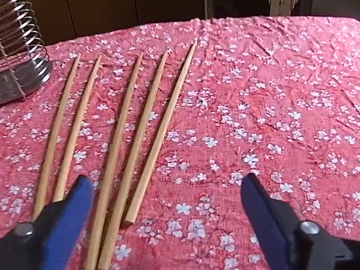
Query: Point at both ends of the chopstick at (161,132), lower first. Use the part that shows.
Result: (128,223) and (195,40)
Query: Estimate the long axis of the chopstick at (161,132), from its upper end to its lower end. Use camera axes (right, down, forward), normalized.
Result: (-0.21, 0.72, -0.66)
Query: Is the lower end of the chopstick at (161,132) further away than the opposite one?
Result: No.
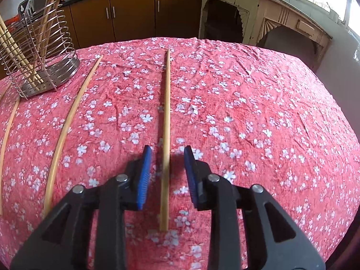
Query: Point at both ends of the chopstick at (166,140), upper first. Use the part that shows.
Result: (168,48) and (164,231)
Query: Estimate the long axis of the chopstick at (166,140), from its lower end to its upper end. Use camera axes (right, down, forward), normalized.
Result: (-0.03, -0.86, 0.51)
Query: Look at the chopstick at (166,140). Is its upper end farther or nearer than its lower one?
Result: Farther.
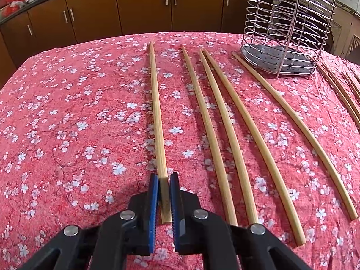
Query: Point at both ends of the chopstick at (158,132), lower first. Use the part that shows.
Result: (167,223) and (151,41)
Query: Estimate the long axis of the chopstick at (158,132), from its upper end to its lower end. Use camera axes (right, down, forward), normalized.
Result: (0.14, 0.78, -0.61)
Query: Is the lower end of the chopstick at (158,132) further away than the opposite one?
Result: No.
